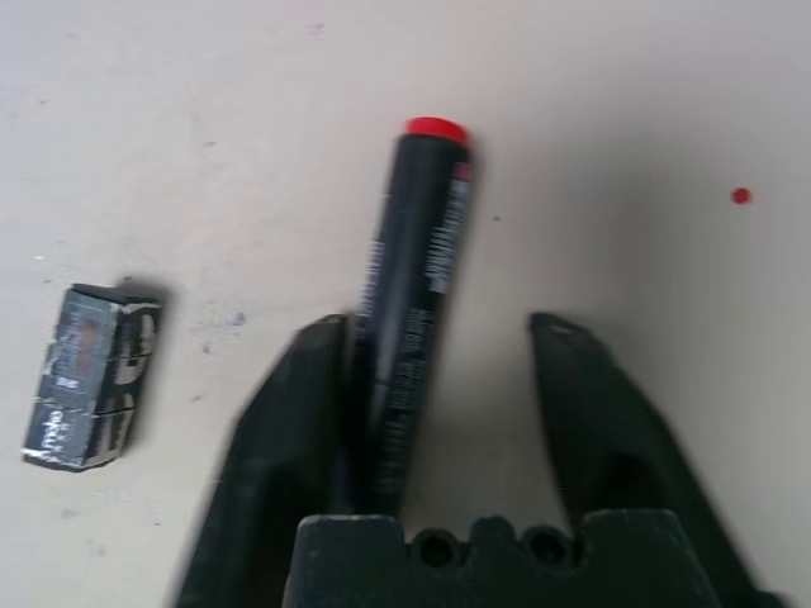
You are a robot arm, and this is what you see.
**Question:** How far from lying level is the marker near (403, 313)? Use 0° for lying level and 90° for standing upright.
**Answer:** 2 degrees

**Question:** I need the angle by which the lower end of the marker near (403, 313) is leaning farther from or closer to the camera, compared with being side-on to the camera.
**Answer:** Closer by 5 degrees

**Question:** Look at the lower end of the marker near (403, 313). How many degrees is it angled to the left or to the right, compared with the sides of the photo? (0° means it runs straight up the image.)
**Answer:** Left by 11 degrees

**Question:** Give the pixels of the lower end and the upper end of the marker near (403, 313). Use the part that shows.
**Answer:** (364, 510) and (440, 118)

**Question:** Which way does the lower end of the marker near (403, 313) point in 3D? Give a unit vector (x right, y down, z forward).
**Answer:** (-0.19, 0.98, -0.09)

